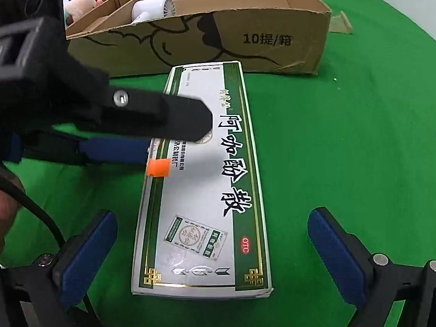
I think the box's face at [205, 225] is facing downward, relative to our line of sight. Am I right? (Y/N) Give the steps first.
Normal (right, down, forward): [-0.07, -0.55, -0.83]
Result: N

